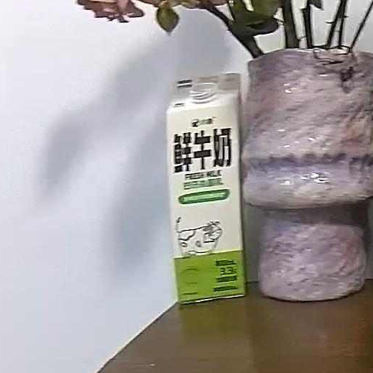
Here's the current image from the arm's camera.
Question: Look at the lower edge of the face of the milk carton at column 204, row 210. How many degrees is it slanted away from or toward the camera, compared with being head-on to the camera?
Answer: 6° away

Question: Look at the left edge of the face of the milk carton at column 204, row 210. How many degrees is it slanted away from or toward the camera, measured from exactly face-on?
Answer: 7° away

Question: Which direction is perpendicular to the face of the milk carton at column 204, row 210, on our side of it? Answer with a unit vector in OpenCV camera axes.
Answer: (-0.16, 0.06, -0.98)

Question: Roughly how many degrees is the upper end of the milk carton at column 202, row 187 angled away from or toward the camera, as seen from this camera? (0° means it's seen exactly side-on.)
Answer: 3° toward

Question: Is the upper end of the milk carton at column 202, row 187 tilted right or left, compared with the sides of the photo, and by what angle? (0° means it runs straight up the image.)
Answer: 2° left

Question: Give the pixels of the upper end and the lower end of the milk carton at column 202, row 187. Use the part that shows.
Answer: column 202, row 76 and column 210, row 299

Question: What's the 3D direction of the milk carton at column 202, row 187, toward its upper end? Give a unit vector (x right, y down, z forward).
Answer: (-0.09, -0.99, -0.04)

